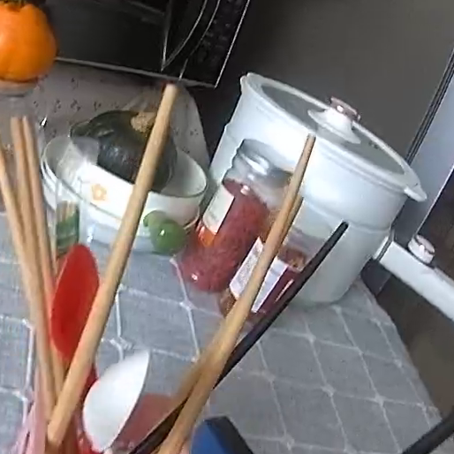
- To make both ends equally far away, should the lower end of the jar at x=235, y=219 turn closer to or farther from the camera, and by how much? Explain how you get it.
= Ends: lower x=196, y=288; upper x=271, y=150
Axis, upper to lower (right, down, forward): x=-0.46, y=0.81, z=0.37
Result: Turn it closer to the camera by 21°.
